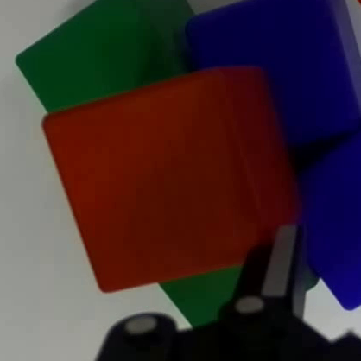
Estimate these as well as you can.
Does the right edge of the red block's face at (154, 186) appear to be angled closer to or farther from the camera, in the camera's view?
closer
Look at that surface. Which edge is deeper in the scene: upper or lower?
lower
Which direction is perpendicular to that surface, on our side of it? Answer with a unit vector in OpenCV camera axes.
(-0.35, 0.23, -0.91)
